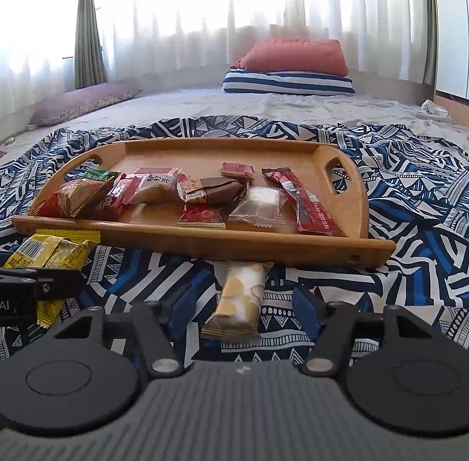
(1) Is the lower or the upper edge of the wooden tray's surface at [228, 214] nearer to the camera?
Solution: Lower
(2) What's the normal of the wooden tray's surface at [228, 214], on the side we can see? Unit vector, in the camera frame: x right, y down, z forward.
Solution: x=0.01, y=-0.85, z=-0.52
